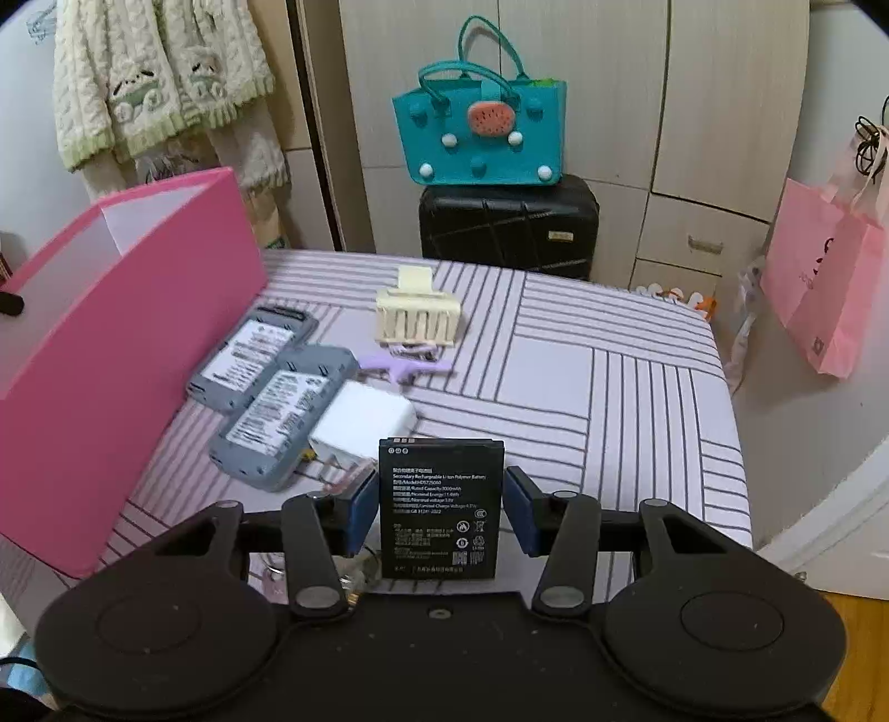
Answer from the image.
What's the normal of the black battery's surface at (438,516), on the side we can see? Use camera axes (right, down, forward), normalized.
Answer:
[0.02, -0.01, -1.00]
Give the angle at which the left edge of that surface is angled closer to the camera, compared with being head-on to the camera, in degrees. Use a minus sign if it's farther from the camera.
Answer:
0
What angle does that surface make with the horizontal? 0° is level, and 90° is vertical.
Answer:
44°
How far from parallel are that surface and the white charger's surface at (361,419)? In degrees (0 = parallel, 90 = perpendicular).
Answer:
44°
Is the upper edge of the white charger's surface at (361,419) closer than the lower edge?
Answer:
no
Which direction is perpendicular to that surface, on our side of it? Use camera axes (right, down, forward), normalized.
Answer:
[-0.05, -0.70, -0.72]
